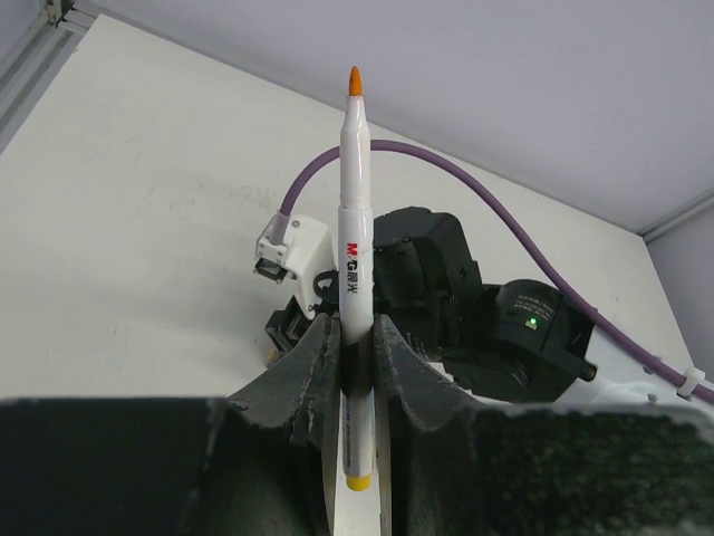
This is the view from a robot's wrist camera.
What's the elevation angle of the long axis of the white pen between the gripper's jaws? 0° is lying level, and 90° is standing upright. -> 39 degrees
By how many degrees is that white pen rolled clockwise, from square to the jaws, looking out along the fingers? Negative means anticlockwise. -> 0
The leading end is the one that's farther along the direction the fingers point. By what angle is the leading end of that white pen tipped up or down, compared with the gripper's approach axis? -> up by 52 degrees
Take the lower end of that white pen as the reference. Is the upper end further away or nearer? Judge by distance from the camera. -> nearer
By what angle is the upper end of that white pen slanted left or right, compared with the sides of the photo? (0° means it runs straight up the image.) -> 0 degrees
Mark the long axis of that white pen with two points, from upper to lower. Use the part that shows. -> x=355, y=67 and x=357, y=490
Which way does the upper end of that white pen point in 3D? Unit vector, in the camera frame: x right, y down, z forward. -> x=0.00, y=-0.98, z=-0.21
